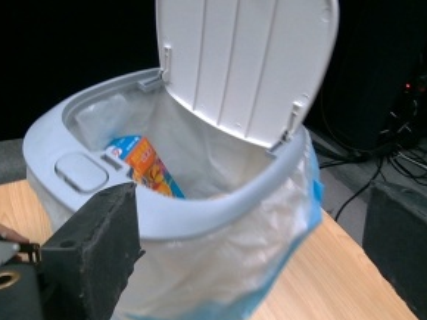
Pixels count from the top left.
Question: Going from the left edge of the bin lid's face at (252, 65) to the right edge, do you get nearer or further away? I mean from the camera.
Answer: Nearer.

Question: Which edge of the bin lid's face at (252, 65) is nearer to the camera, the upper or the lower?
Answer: The upper edge.

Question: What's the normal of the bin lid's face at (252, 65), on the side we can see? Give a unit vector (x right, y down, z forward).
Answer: (-0.65, 0.41, -0.65)

